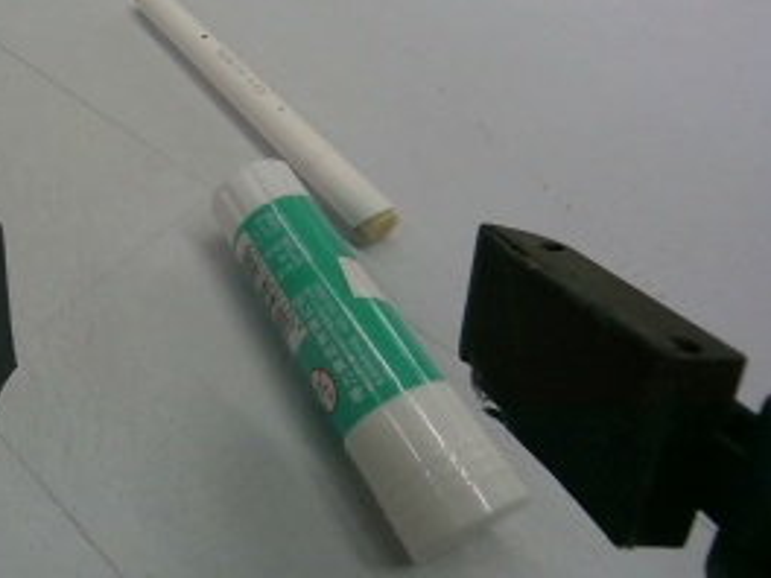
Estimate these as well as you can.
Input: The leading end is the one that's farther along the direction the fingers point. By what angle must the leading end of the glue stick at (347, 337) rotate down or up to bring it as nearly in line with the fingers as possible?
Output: turn it 33 degrees down
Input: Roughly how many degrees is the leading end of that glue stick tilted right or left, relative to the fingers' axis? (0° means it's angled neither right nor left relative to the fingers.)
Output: 28 degrees left
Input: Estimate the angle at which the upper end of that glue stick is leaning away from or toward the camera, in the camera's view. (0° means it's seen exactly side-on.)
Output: 21 degrees away from the camera
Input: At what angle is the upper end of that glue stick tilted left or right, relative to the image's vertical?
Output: 34 degrees left
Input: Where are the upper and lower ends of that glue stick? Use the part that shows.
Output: (236, 172) and (479, 532)
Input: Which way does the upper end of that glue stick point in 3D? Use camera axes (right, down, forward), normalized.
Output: (-0.55, -0.76, 0.35)
